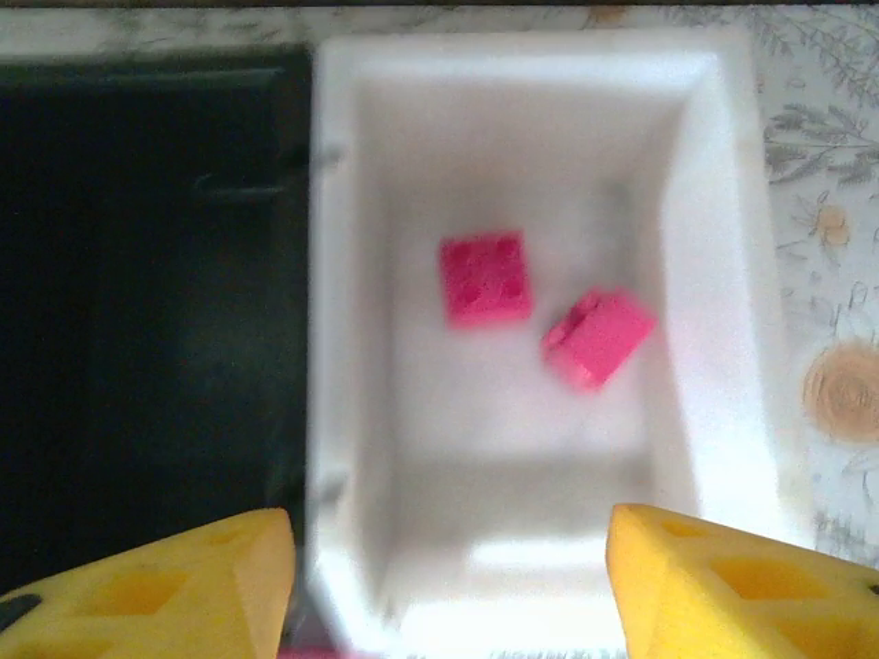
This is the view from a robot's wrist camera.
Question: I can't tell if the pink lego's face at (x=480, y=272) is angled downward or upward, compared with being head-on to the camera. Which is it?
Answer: up

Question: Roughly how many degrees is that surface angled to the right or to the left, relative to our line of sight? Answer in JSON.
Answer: {"direction": "left", "degrees": 1}

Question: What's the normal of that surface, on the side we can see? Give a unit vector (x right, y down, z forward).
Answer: (-0.08, -0.32, -0.94)

